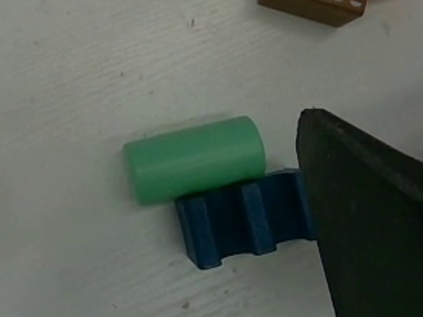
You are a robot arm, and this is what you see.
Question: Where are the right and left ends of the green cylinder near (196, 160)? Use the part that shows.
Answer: (262, 143) and (130, 178)

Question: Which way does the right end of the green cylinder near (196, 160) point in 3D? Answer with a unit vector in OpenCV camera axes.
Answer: [0.95, -0.25, 0.20]

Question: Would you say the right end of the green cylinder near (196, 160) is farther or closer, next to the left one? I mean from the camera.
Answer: farther

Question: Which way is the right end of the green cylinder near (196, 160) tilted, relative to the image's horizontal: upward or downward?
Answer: up

